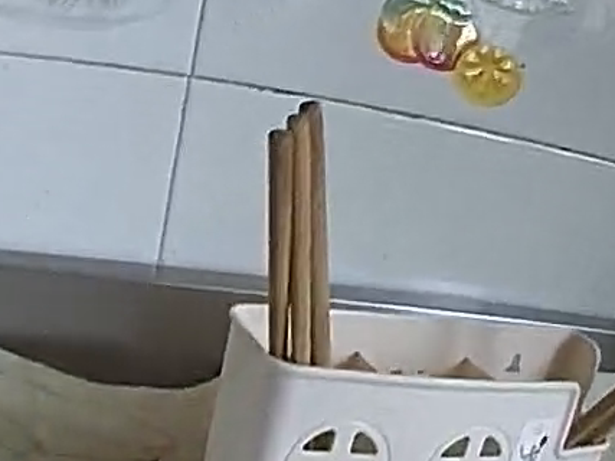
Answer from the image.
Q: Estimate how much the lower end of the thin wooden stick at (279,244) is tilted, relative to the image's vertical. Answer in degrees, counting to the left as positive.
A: 0
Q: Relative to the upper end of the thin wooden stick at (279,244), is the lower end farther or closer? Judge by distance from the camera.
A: farther
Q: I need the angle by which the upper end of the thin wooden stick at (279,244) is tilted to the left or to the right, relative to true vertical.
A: to the left by 10 degrees
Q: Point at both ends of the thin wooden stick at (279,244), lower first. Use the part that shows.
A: (279,359) and (279,128)
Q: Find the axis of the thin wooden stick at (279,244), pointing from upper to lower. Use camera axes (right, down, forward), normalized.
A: (-0.02, 0.79, 0.61)
